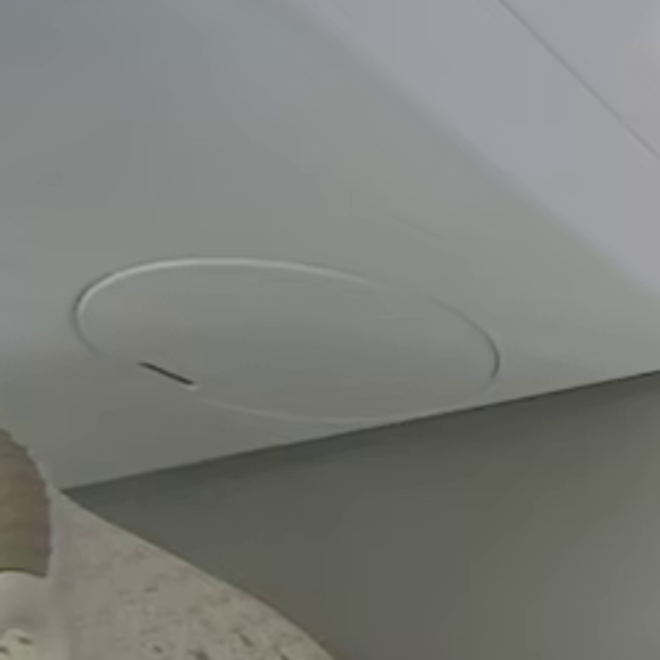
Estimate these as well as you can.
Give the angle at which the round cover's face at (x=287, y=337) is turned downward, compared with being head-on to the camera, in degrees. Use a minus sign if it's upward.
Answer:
64
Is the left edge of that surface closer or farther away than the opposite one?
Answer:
Farther away
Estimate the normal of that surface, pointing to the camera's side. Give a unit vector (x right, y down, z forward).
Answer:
x=-0.19, y=0.88, z=-0.43
